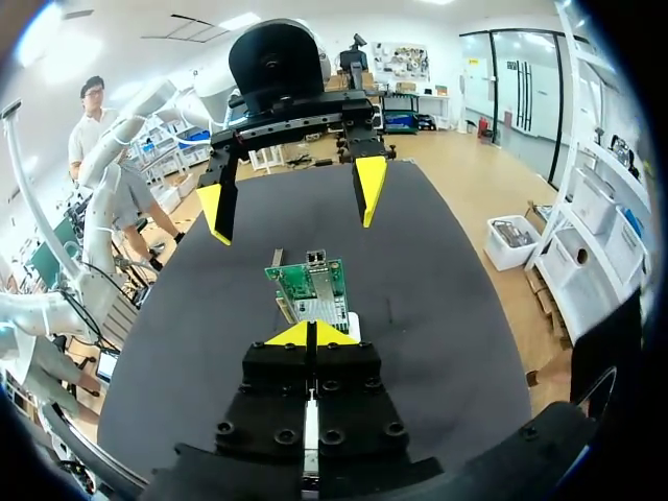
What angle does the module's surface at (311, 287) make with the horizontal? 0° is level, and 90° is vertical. 83°
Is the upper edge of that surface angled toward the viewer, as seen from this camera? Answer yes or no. Yes
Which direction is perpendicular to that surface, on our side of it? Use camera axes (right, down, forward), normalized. (-0.02, 0.60, -0.80)
